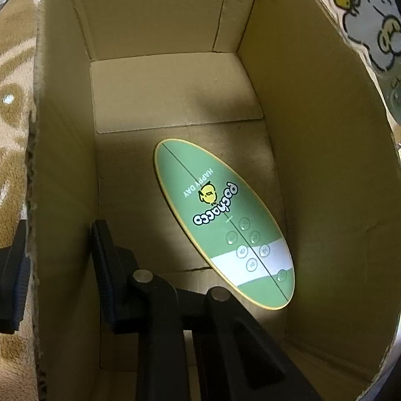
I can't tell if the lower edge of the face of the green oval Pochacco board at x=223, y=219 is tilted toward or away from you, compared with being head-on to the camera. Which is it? toward
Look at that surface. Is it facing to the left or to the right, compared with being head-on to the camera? right
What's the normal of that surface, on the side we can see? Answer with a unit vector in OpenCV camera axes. x=0.25, y=-0.24, z=-0.94
